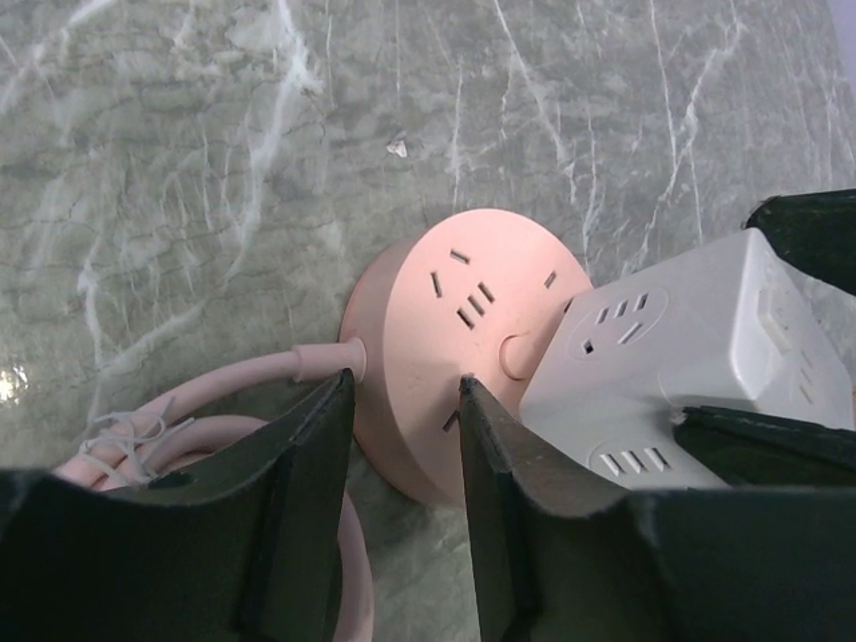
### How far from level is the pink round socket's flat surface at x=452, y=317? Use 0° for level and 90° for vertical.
3°

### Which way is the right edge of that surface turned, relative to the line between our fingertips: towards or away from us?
away

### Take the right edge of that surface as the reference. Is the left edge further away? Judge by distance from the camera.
no

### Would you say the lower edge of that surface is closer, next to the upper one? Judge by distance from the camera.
yes

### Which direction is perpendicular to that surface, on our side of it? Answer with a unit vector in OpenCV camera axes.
[0.52, -0.16, -0.84]

